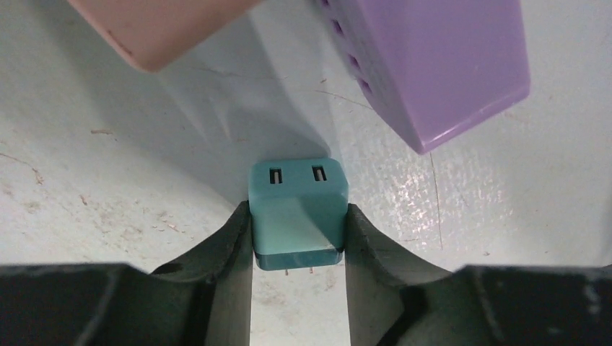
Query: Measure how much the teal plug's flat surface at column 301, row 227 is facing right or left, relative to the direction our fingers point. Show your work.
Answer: Normal (right, down, forward): x=0.13, y=0.47, z=-0.88
Fingers: x=0.00, y=-0.77, z=0.64
Result: right by 8 degrees
